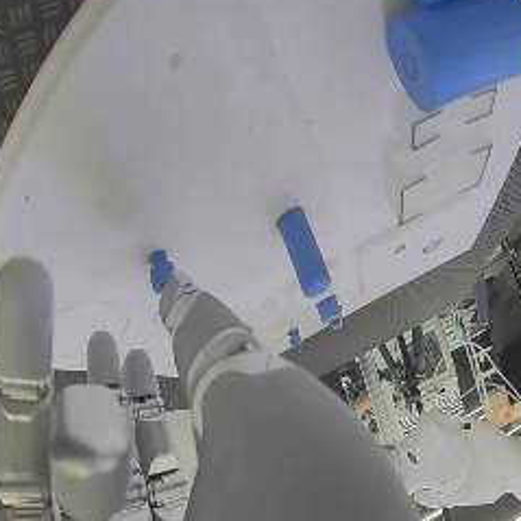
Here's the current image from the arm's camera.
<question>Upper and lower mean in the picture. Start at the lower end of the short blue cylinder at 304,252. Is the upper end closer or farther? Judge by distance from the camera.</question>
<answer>farther</answer>
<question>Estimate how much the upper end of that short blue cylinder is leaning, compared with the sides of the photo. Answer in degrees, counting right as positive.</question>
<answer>-22</answer>
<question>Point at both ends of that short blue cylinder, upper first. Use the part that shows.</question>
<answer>287,211 and 321,294</answer>
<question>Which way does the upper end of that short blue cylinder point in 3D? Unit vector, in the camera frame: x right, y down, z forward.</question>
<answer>x=-0.35, y=-0.79, z=0.50</answer>
